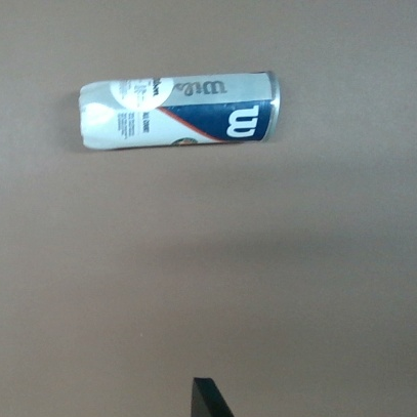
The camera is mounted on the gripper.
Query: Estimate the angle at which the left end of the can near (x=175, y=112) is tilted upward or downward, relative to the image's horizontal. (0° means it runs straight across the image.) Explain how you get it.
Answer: Ends: left (x=80, y=119); right (x=279, y=104)
Result: 4° downward
